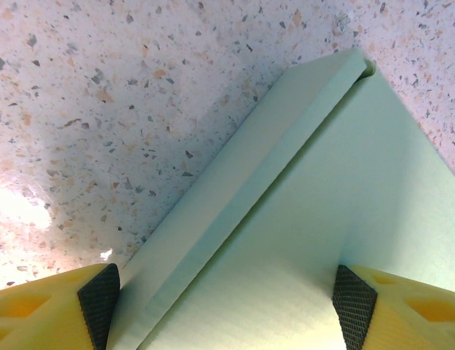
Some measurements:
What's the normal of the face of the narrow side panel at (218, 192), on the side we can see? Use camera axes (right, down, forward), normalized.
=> x=-0.72, y=-0.59, z=-0.36
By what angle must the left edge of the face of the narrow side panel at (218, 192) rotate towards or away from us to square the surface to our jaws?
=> turn it 46 degrees towards us
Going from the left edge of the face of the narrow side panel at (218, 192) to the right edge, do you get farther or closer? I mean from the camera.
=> closer
